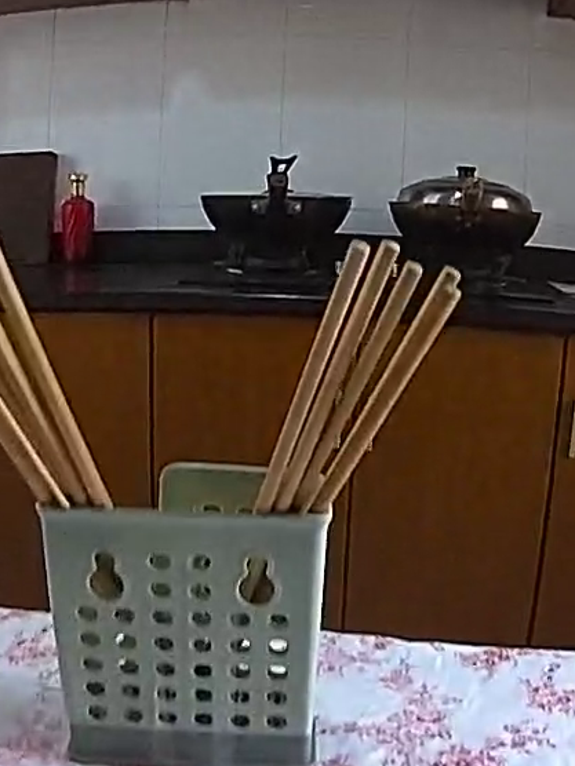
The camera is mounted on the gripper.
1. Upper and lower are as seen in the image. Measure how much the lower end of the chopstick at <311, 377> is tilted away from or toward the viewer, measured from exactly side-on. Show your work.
Ends: lower <261, 514>; upper <362, 242>
Axis, upper to lower (right, down, forward): (-0.28, 0.79, 0.54)
Result: Away from the viewer by 33 degrees
